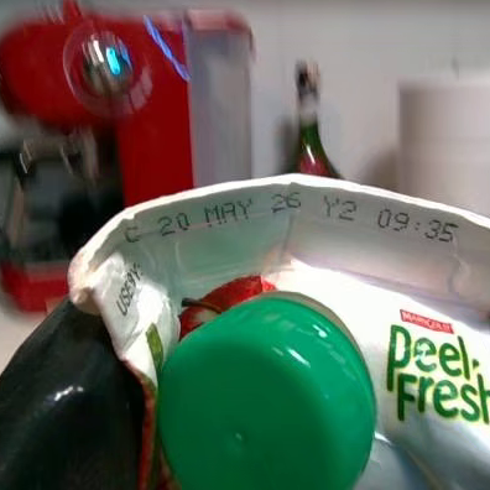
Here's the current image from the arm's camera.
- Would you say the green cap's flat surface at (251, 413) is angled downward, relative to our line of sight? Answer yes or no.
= Yes
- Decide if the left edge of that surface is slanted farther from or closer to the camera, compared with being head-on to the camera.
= Farther from the camera
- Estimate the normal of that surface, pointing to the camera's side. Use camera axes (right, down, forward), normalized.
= x=-0.34, y=0.13, z=-0.93
